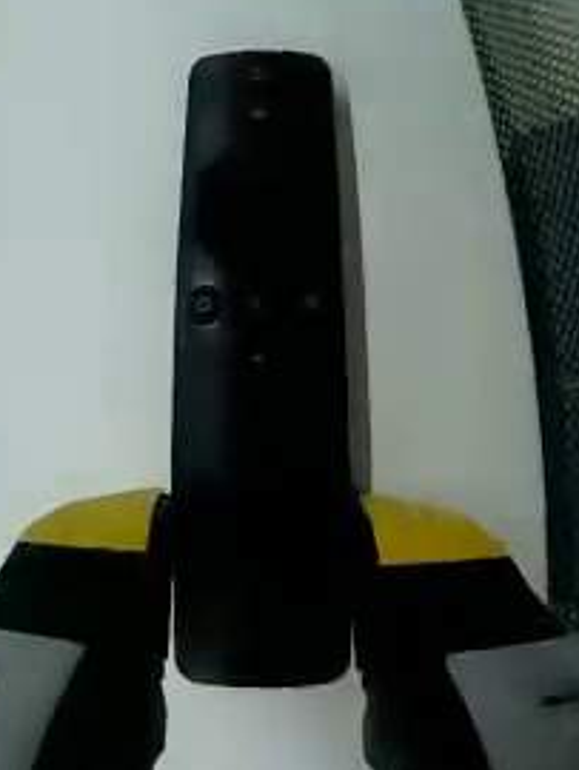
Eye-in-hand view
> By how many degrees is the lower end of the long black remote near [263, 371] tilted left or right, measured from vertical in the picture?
0°
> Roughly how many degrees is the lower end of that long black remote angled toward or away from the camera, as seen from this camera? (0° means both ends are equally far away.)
Toward the camera by 6°
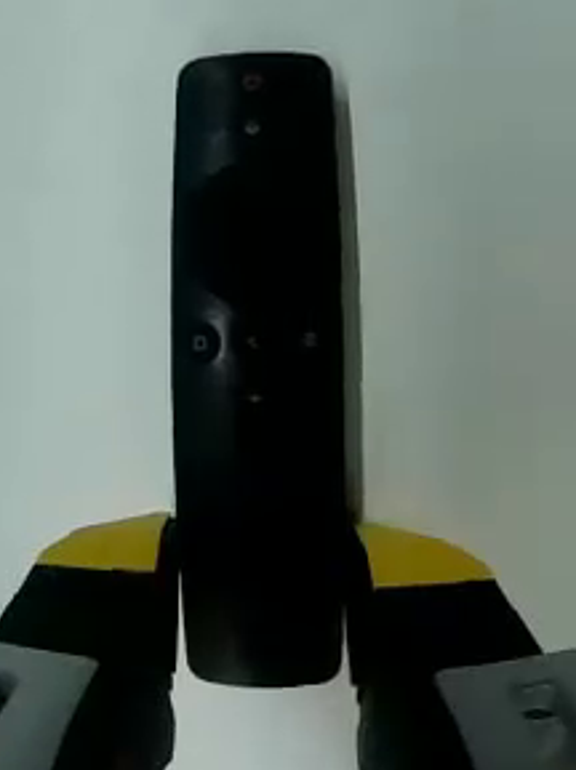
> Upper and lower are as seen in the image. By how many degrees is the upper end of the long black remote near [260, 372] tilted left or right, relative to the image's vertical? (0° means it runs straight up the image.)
Left by 1°
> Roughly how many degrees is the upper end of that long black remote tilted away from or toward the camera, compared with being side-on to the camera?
Toward the camera by 1°
